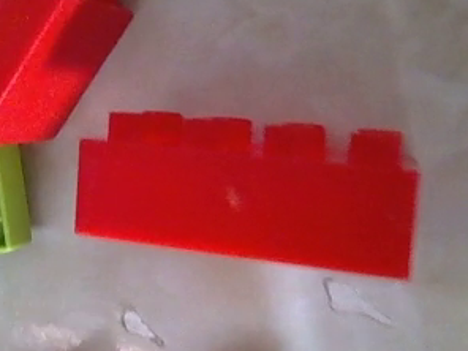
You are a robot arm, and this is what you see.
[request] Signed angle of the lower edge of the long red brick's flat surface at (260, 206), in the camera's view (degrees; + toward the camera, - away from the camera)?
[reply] -7
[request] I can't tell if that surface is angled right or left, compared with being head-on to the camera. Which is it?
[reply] Left
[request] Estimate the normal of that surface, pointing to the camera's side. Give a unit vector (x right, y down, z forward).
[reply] (-0.23, 0.07, -0.97)
